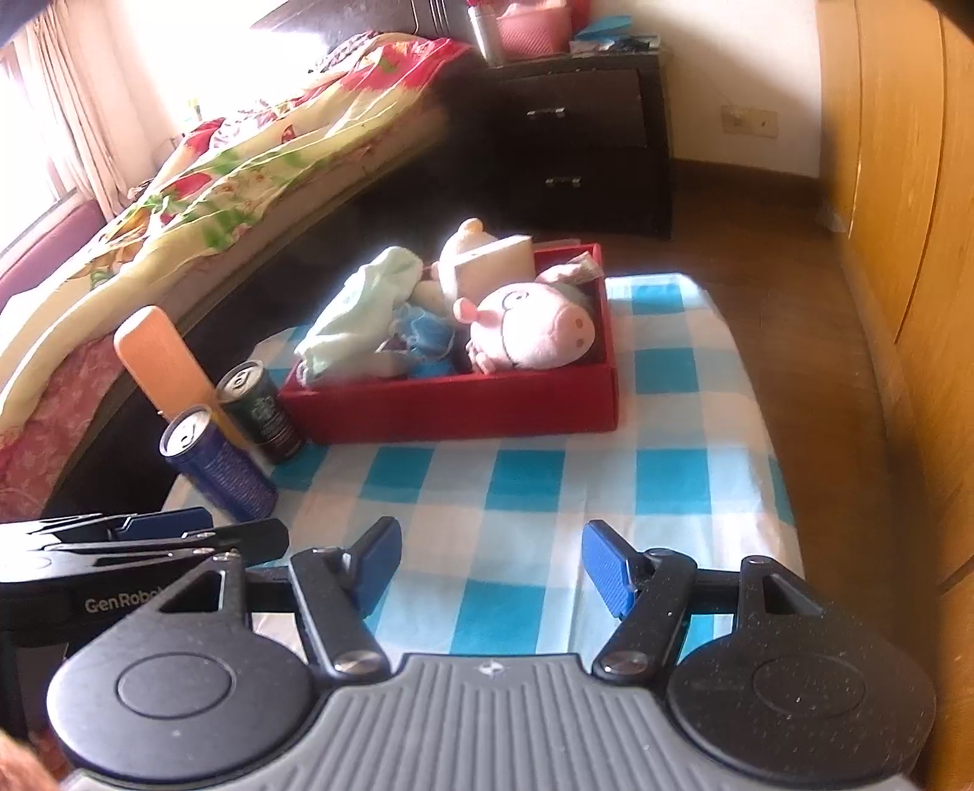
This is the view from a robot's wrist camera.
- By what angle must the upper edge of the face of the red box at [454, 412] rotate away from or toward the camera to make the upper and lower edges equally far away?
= Turn it 50° away from the camera.
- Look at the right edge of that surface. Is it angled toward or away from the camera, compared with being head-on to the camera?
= Toward.
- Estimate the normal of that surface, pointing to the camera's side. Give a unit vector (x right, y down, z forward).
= [-0.13, 0.73, -0.67]
